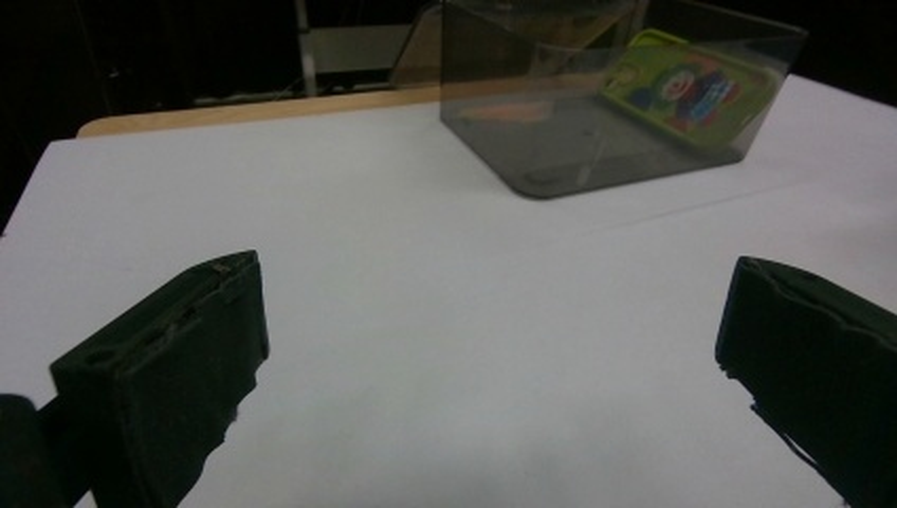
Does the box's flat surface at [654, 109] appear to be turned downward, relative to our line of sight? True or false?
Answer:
true
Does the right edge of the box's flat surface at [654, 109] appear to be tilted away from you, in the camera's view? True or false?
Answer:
true
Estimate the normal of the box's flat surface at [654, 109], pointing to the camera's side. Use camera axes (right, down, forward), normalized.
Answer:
[0.39, 0.60, -0.70]
